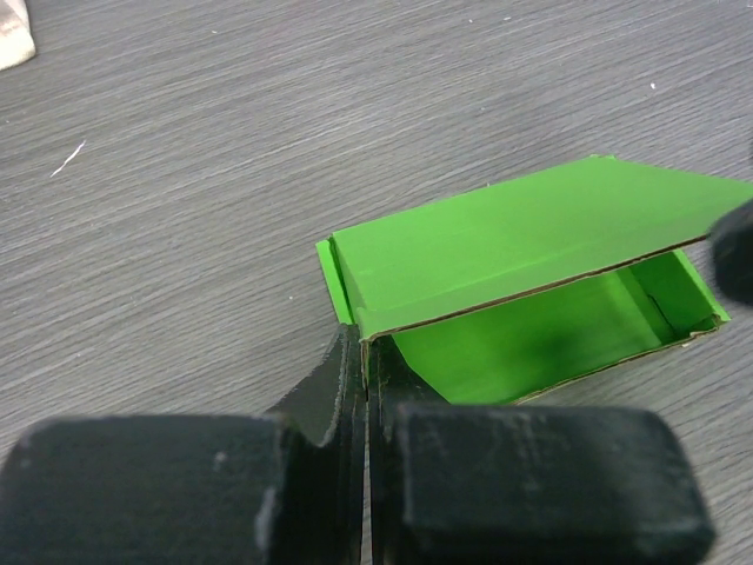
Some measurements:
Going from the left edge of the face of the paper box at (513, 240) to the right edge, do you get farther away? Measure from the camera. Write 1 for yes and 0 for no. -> 0
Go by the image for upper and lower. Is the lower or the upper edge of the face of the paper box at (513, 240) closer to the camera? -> The lower edge
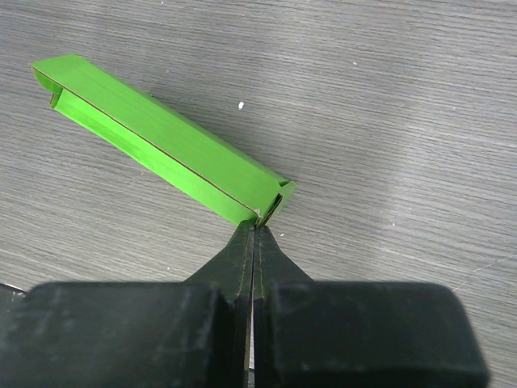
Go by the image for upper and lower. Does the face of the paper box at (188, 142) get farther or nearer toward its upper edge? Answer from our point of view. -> Farther
